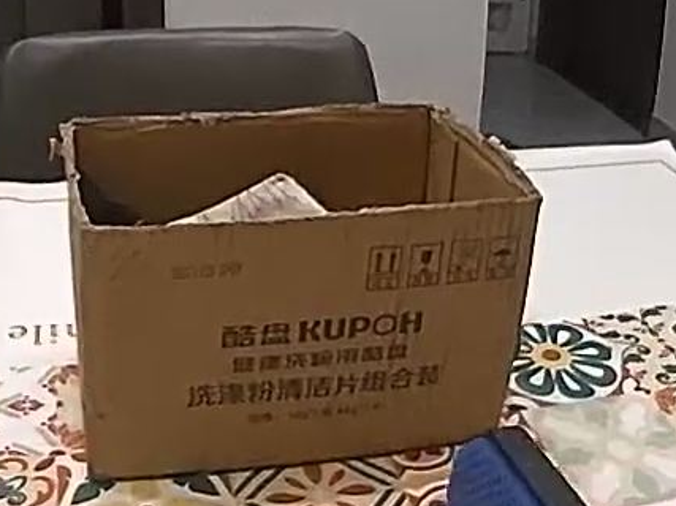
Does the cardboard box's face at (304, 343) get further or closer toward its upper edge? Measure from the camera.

Closer.

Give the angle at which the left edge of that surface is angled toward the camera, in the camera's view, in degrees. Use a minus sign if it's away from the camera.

16

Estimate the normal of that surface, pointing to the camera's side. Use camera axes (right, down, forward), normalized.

[0.27, 0.47, -0.84]

